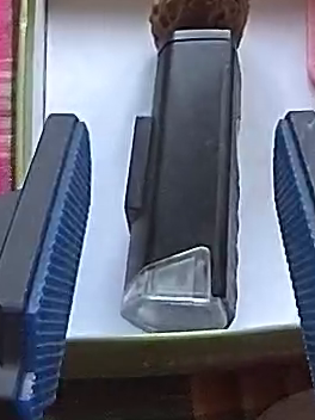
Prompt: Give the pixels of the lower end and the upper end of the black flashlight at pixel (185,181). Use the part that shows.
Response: (173,333) and (196,28)

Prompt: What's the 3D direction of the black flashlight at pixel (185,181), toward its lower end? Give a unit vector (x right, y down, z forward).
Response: (-0.09, 0.89, -0.44)

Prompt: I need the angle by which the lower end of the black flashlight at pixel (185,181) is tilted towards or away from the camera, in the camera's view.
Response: 30° towards

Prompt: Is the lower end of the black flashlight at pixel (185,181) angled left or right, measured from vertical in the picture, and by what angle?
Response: 4° left

